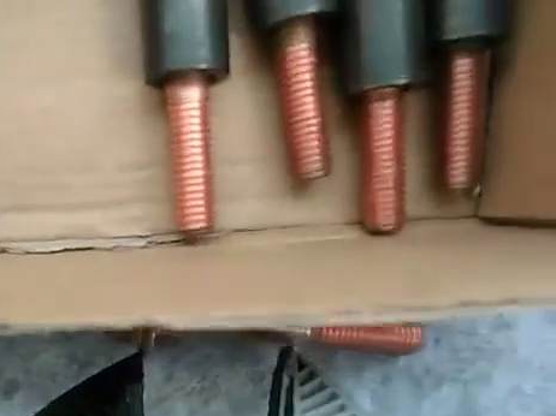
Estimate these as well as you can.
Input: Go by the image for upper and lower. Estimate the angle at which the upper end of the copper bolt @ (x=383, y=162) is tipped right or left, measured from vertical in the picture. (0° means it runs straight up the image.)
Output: 1 deg right
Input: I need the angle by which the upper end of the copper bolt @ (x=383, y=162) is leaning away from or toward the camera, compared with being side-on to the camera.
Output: 4 deg toward
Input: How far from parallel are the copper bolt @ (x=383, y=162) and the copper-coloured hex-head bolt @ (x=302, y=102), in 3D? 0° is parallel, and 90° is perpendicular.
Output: 6 deg
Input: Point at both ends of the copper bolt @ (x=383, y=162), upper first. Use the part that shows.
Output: (x=384, y=88) and (x=382, y=233)
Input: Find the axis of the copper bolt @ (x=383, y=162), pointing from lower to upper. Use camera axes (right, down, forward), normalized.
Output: x=-0.05, y=-0.99, z=-0.13
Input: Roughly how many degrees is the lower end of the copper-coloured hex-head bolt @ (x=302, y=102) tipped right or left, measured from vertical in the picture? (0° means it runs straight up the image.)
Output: 7 deg right
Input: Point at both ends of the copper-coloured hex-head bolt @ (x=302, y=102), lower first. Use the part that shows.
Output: (x=311, y=179) and (x=291, y=19)
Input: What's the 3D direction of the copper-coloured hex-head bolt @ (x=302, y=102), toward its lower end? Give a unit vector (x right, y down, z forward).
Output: x=0.15, y=0.98, z=0.15
